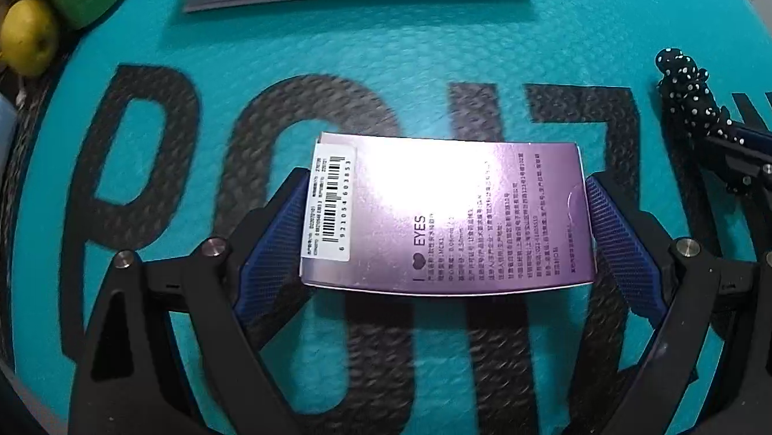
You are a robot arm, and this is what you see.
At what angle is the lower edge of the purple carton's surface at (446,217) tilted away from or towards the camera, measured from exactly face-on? Towards by 11 deg.
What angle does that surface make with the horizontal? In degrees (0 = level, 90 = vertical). 4 deg.
